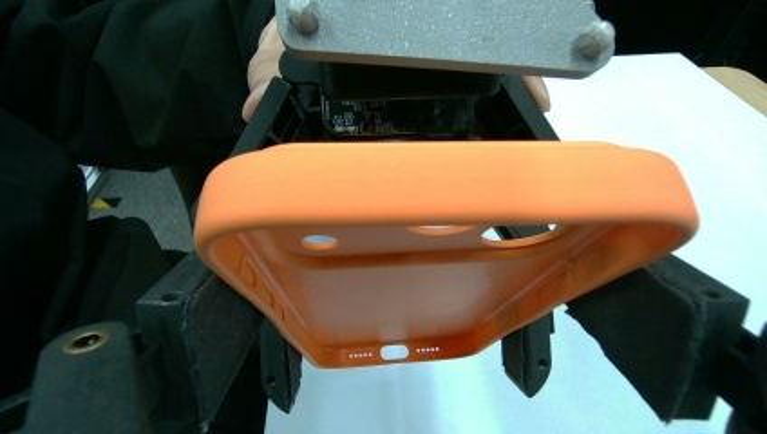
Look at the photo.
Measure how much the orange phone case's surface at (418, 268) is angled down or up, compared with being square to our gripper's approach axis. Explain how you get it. Normal (right, down, forward): x=0.06, y=0.87, z=-0.48
Fingers: x=-0.01, y=-0.30, z=0.96
Result: 44 degrees down
